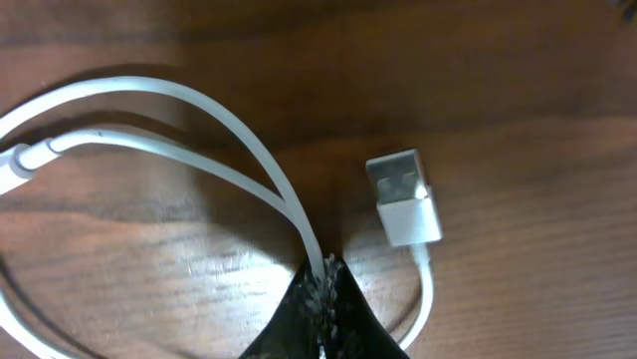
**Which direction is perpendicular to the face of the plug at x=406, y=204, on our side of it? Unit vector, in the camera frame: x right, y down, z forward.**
[-0.07, 0.42, -0.90]

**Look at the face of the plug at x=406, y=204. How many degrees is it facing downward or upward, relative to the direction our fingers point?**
0 degrees.

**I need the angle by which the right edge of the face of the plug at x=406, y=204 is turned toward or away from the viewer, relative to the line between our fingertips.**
4 degrees toward.

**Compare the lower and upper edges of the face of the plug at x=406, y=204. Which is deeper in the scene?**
Lower.

